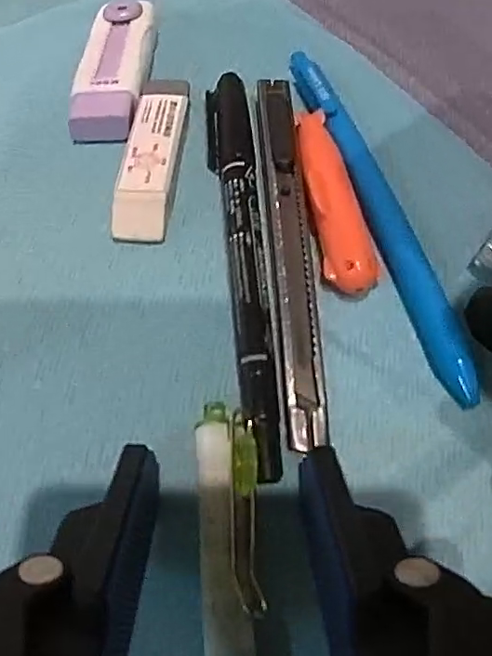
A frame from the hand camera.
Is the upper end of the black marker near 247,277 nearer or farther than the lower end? Farther
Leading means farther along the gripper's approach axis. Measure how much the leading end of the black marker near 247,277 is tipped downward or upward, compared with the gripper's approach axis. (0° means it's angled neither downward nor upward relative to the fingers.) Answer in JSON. {"direction": "up", "degrees": 47}
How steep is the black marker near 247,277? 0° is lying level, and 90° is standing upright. 2°
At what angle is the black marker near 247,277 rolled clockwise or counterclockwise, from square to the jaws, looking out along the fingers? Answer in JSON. {"direction": "CCW", "degrees": 7}
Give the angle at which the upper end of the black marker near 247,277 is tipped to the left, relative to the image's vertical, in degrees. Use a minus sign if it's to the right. 7
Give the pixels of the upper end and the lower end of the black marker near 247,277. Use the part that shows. 224,74 and 270,482
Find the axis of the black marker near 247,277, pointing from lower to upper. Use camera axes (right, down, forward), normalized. x=-0.09, y=-0.89, z=0.44
